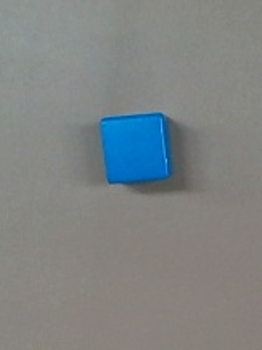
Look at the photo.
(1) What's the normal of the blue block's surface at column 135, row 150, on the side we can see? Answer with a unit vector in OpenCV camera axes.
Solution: (-0.18, 0.08, -0.98)
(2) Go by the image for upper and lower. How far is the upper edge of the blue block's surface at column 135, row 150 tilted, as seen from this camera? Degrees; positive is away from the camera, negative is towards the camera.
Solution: -3
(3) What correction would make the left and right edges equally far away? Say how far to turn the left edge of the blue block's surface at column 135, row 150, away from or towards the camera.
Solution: turn it towards the camera by 10°
